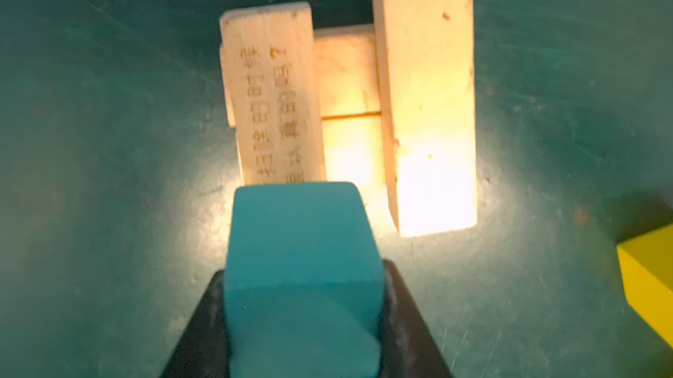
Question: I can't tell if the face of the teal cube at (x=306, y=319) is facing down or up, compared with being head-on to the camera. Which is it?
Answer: down

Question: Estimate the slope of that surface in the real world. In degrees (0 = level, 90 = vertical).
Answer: 7 degrees

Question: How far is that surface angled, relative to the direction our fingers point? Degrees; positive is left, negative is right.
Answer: -4

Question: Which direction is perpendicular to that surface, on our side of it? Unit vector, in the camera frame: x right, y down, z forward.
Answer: (0.16, 0.41, -0.90)

